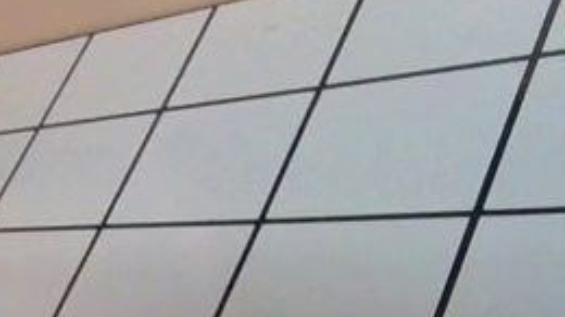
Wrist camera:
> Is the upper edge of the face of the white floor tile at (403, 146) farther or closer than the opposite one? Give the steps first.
Normal (right, down, forward): [-0.29, -0.72, -0.63]
Result: farther
